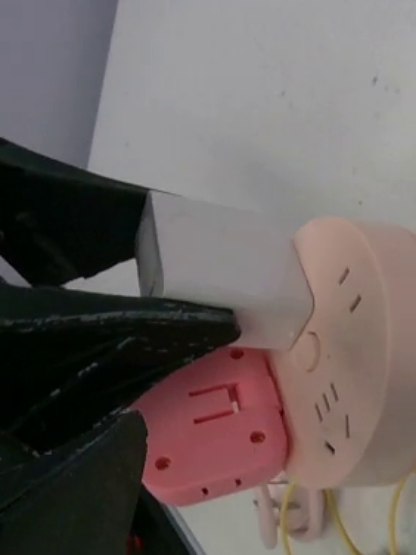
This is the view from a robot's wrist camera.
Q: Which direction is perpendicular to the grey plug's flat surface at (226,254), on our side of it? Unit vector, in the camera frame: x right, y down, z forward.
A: [0.29, -0.71, -0.64]
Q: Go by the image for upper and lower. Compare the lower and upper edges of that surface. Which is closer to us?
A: Lower.
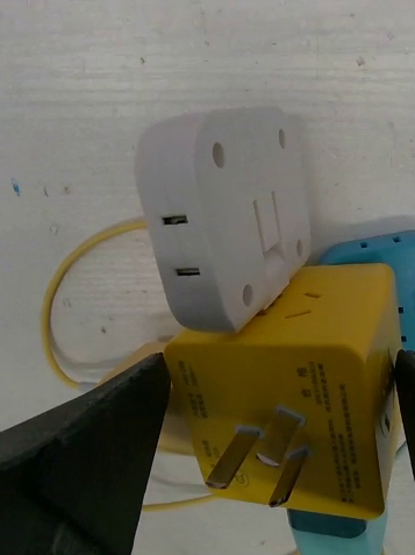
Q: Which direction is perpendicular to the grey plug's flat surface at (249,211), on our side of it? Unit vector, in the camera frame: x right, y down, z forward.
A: [0.84, -0.04, -0.54]
